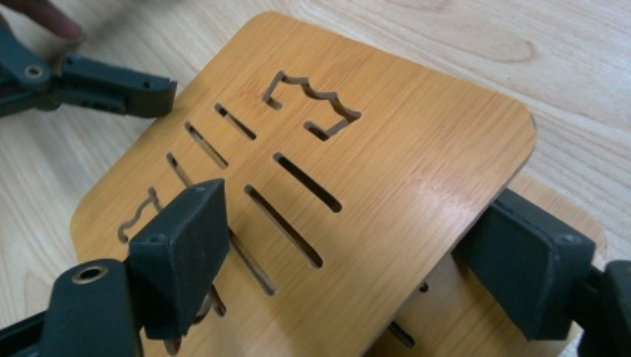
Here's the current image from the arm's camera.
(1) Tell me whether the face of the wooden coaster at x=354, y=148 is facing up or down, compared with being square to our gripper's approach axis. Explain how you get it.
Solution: Normal (right, down, forward): x=-0.39, y=-0.34, z=-0.86
Fingers: x=-0.01, y=-0.31, z=0.95
Result: up
